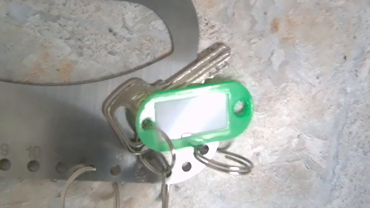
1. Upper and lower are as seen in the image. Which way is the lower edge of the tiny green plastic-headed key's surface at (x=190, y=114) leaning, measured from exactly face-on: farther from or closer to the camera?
Farther
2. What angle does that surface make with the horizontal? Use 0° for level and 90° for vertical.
6 degrees
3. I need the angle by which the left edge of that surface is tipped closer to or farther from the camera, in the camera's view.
Closer by 19 degrees
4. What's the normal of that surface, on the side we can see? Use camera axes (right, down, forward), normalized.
(0.30, 0.27, -0.91)
